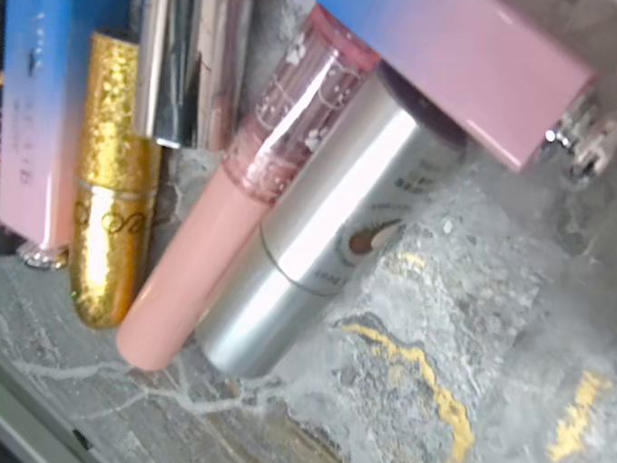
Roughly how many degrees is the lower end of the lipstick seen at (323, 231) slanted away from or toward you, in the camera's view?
32 degrees away.

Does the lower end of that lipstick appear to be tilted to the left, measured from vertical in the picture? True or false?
True.

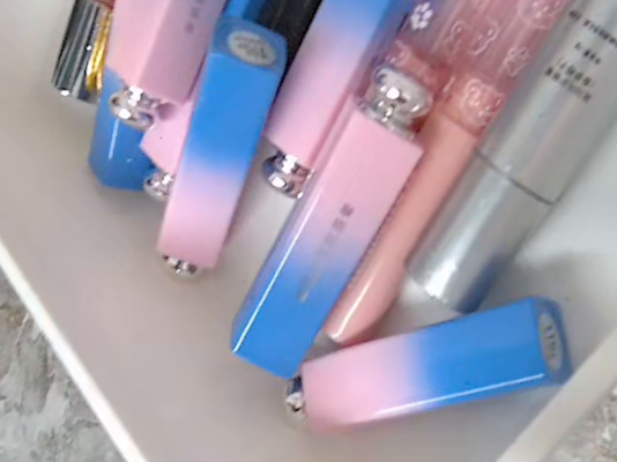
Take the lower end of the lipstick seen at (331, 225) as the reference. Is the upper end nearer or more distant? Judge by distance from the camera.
Nearer.

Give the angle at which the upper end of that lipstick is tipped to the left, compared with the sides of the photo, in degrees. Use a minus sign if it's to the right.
-29

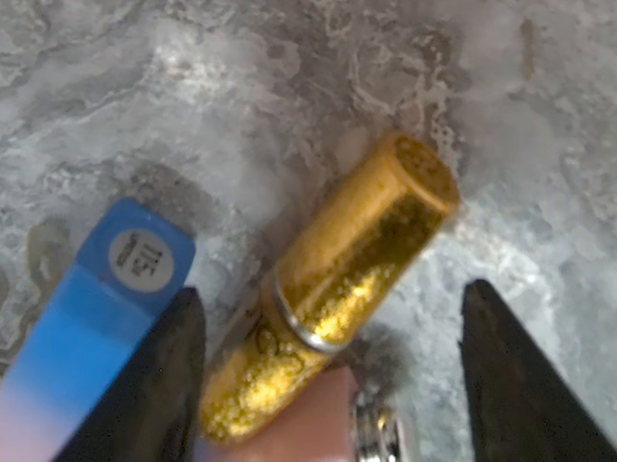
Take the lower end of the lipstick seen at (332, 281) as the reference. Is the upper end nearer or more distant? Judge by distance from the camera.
Nearer.

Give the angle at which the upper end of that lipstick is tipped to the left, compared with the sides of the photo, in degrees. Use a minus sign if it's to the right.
-38

